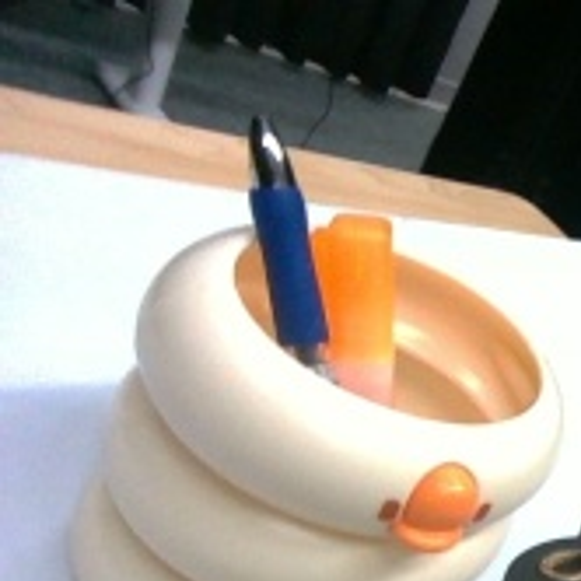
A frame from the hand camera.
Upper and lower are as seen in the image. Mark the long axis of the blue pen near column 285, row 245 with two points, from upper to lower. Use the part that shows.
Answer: column 262, row 117 and column 307, row 363
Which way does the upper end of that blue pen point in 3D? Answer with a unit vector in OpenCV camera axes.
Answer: x=-0.12, y=-0.99, z=-0.10
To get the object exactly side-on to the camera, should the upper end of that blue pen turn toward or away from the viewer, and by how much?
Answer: Turn it 3 degrees away from the viewer.
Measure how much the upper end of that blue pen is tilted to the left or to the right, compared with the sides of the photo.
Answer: 10 degrees left.
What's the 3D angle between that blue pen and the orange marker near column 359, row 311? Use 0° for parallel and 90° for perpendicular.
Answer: 9 degrees.
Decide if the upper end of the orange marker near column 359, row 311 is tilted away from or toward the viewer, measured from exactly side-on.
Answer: Toward.
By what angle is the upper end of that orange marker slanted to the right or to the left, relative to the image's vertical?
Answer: 2 degrees left.
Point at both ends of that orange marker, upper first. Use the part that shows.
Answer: column 356, row 214 and column 362, row 405
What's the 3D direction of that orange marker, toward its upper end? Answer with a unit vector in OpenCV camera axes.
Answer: x=-0.01, y=-0.98, z=-0.21
